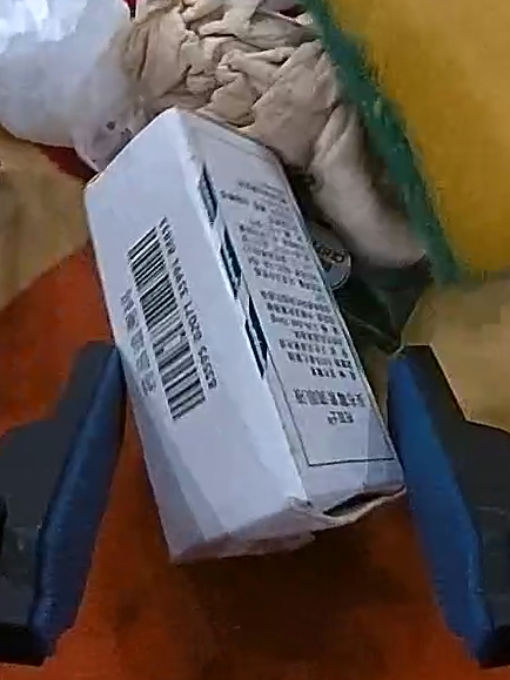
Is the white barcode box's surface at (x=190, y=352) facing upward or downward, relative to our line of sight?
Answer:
Upward
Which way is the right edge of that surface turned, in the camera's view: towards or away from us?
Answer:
Towards us
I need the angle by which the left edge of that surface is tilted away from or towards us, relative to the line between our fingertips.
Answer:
39° away from us
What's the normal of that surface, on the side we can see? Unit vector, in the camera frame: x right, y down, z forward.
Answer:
(-0.61, -0.14, -0.78)
